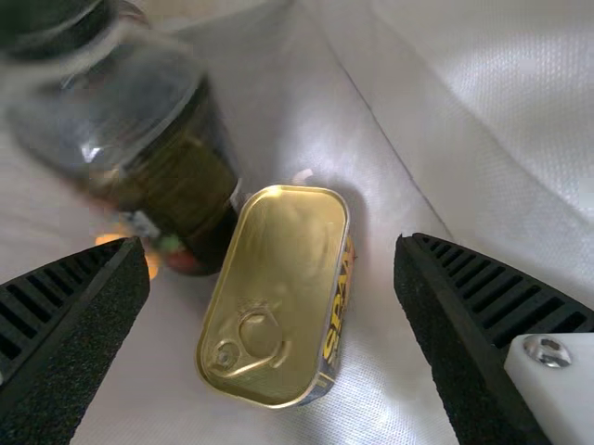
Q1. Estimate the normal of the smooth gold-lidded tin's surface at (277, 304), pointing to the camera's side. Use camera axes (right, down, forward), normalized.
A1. [-0.12, -0.46, -0.88]

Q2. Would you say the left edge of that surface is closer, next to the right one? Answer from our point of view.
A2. no

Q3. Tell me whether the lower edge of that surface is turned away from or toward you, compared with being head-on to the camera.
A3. toward

